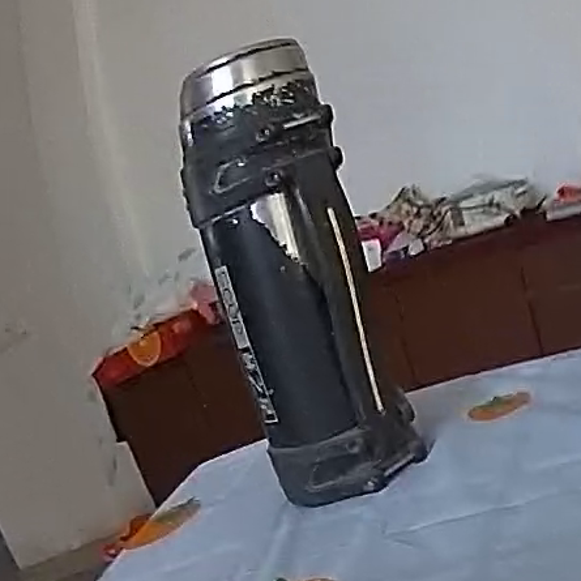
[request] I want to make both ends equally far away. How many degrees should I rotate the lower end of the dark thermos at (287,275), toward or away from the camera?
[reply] turn it toward the camera by 1 degree
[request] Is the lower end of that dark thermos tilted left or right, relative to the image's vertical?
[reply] right
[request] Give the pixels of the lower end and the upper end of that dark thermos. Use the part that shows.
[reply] (363,498) and (237,49)
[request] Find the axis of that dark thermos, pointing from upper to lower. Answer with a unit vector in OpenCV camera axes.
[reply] [0.34, 0.94, 0.04]
